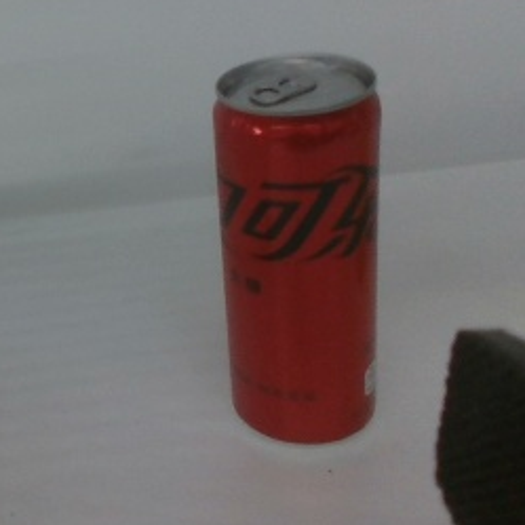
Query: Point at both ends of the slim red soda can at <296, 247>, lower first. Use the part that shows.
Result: <300, 442> and <293, 56>
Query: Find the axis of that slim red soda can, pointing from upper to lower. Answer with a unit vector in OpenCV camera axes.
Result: x=0.02, y=0.84, z=0.54
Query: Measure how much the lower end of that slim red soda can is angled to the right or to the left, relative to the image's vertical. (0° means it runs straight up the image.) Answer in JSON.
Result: {"direction": "right", "degrees": 1}
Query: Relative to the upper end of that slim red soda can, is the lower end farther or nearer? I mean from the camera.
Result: farther
